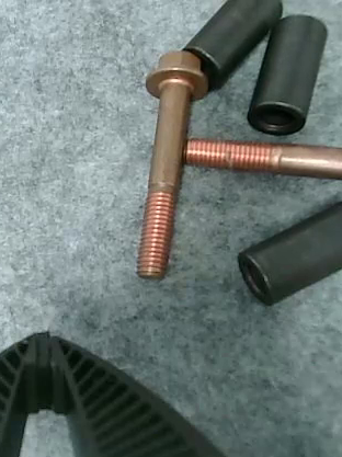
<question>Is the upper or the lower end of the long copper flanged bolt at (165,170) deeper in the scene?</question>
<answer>Upper</answer>
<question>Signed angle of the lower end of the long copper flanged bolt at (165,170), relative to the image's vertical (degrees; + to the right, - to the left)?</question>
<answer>-8</answer>
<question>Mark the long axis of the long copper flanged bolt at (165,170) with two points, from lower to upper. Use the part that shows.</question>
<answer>(150,278) and (182,51)</answer>
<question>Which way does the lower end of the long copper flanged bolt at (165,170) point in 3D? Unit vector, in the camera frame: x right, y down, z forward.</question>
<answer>[-0.12, 0.96, -0.24]</answer>
